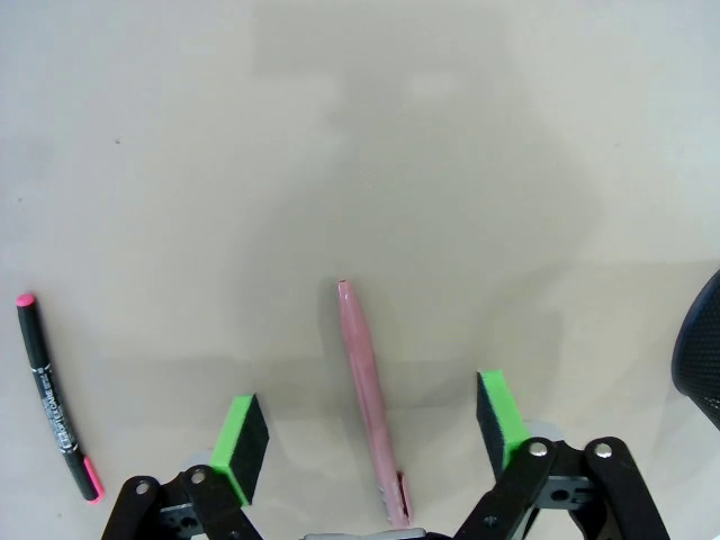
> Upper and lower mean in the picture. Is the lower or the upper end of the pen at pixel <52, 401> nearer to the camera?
upper
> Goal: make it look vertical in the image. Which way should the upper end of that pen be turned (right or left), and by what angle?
turn it right by 19°
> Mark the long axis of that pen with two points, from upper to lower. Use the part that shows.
<23, 294> and <95, 502>
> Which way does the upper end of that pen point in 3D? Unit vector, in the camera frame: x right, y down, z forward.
[0.13, -0.93, -0.35]
